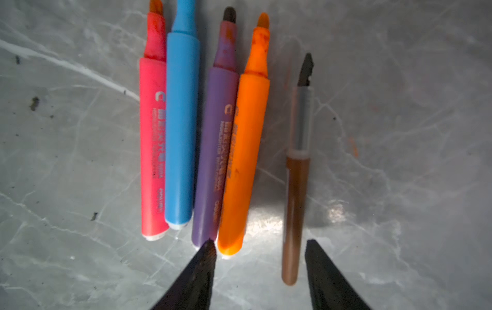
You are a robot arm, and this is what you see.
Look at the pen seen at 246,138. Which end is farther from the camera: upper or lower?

Lower

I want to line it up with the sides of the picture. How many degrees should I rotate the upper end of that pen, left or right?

Turn it 8° left

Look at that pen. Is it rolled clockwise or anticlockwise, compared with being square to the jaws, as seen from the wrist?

Clockwise

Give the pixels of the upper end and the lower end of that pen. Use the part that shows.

264,13 and 229,256

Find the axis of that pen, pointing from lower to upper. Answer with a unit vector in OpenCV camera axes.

[0.15, -0.95, -0.27]

